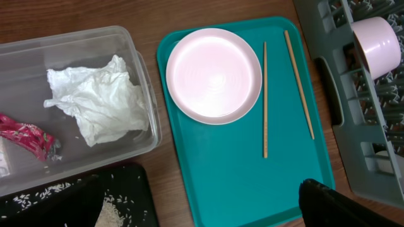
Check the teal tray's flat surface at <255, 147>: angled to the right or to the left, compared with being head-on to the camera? right
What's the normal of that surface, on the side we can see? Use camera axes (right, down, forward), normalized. (0.16, -0.06, -0.99)
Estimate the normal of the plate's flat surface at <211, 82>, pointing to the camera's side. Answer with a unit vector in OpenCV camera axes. (0.16, -0.06, -0.99)
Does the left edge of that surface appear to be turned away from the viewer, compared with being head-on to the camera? no
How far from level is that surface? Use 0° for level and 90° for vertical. 1°
